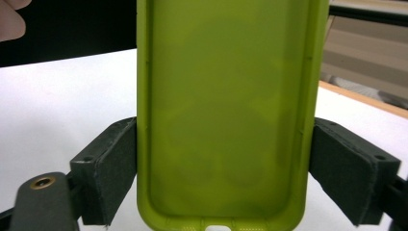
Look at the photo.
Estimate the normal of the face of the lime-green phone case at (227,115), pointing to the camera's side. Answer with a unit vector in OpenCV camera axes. [0.00, 0.13, -0.99]
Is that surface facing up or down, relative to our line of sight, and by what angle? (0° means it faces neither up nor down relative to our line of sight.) down by 7 deg
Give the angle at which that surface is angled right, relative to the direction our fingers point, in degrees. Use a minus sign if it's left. -1
